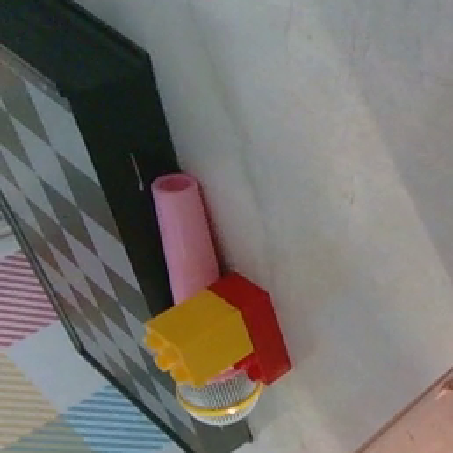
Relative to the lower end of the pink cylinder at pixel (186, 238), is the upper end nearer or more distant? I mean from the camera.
Nearer

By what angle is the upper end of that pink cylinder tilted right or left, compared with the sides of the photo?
Left by 12 degrees

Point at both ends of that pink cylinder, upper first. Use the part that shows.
(172, 175) and (199, 299)

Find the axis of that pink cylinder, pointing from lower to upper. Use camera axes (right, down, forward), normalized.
(-0.11, -0.84, -0.53)

